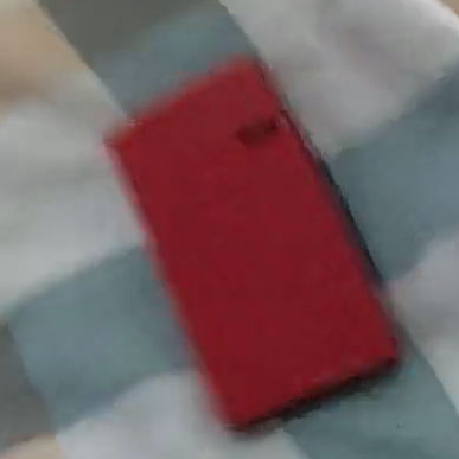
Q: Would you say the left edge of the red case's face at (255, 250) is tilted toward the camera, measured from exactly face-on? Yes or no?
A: no
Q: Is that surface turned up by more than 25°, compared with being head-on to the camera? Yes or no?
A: no
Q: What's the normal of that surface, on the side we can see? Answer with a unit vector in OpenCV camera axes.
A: [-0.32, -0.25, -0.91]
